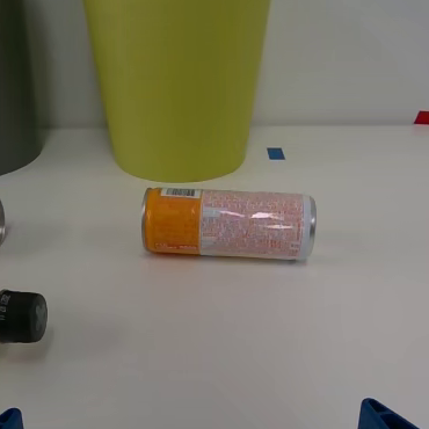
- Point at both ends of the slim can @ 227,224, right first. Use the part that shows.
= 315,229 and 142,219
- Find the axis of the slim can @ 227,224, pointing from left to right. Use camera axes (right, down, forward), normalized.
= (1.00, 0.06, -0.04)
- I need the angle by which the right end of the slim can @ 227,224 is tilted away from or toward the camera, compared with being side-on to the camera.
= Toward by 1°
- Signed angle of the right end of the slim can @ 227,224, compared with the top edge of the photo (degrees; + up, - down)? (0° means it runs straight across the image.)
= -3
